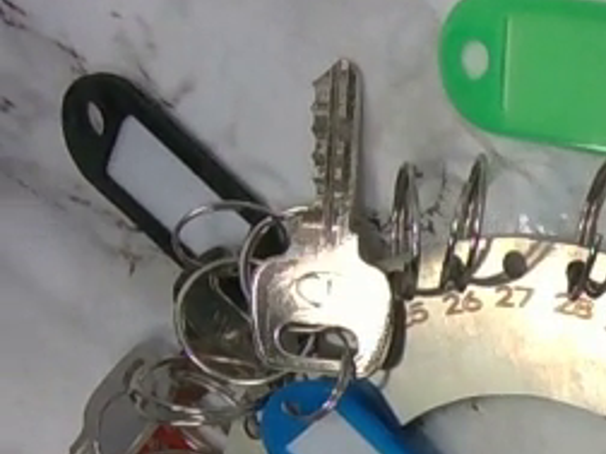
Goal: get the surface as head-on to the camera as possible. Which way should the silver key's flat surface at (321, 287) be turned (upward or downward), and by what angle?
turn it 10 deg downward
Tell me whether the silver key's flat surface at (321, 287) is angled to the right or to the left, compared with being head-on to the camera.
to the left
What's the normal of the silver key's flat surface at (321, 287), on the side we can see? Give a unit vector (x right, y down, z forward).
[-0.56, -0.20, -0.80]
